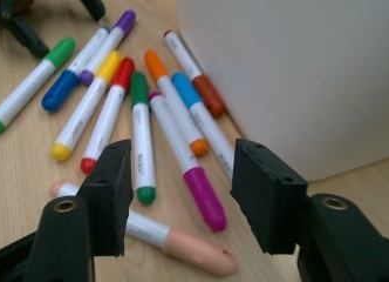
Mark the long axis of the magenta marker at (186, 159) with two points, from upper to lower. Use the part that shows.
(152, 92) and (221, 231)
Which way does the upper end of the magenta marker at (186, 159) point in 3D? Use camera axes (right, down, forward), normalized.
(-0.42, -0.77, 0.49)
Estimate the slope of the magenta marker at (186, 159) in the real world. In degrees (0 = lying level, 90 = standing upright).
1°
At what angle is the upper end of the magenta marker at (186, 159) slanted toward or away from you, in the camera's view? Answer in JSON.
{"direction": "away", "degrees": 29}
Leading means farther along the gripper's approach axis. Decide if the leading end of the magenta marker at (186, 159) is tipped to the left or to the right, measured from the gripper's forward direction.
left
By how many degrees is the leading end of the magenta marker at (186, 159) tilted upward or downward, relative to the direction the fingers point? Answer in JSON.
{"direction": "up", "degrees": 37}
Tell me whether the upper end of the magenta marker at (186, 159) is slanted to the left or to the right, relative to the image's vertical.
left
